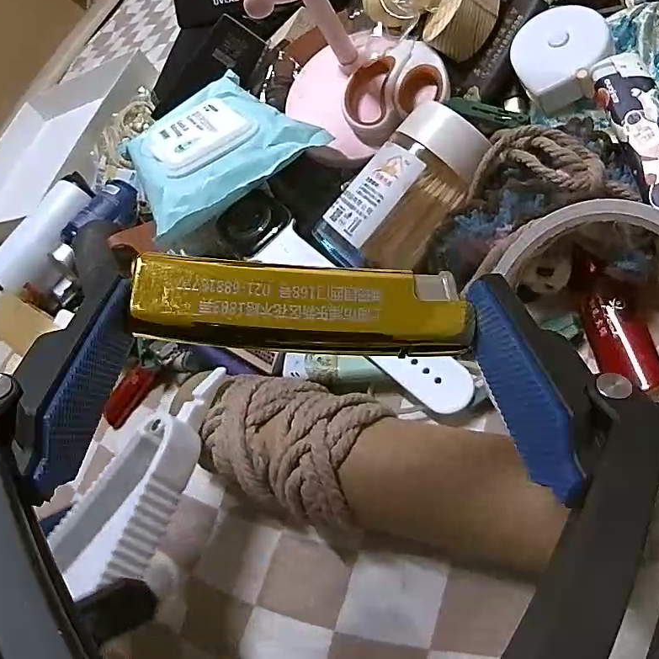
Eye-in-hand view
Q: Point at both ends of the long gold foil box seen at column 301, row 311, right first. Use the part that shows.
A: column 473, row 316 and column 130, row 293
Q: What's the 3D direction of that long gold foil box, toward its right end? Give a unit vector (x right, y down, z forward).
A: x=1.00, y=0.06, z=0.01
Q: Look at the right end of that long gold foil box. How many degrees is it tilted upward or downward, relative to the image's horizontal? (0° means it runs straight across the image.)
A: Down by 4 degrees.
